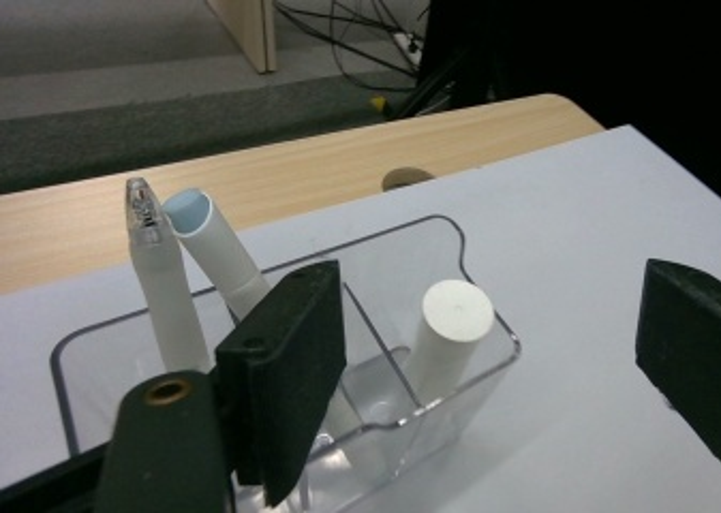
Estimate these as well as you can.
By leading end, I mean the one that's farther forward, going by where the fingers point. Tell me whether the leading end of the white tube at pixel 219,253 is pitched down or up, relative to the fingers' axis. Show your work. Ends: lower 258,308; upper 177,193
Axis, upper to lower (right, down, forward): (0.38, 0.78, 0.49)
Fingers: (0.19, -0.30, 0.94)
Result: Down
